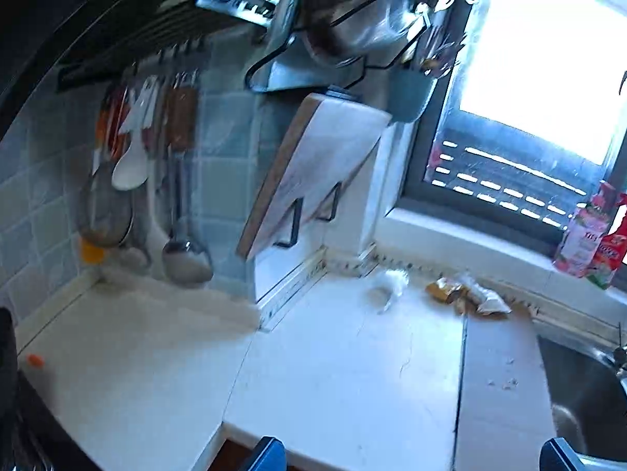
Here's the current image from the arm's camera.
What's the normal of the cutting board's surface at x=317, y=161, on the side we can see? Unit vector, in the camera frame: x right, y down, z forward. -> [0.81, 0.54, -0.24]
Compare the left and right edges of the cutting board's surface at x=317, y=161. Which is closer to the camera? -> left
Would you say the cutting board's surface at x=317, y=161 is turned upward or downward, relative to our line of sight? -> down
